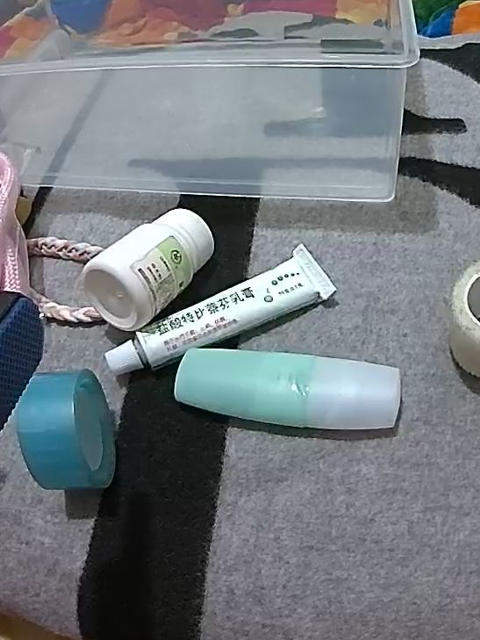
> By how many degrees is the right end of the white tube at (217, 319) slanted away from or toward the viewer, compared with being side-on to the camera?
Away from the viewer by 10°.
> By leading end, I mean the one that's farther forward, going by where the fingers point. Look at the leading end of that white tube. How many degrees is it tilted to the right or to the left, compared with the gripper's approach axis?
To the right by 64°.
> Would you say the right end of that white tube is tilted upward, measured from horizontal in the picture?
Yep.
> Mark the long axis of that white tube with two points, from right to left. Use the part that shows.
(327, 270) and (106, 364)
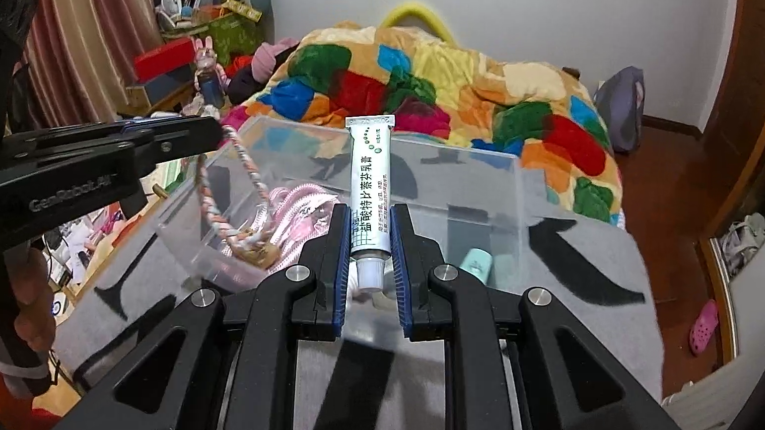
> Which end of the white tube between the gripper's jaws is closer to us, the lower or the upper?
The lower end.
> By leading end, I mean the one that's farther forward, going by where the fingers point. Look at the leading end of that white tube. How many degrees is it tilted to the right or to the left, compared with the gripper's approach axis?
To the right by 1°.
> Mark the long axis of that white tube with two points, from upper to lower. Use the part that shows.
(371, 114) and (369, 291)
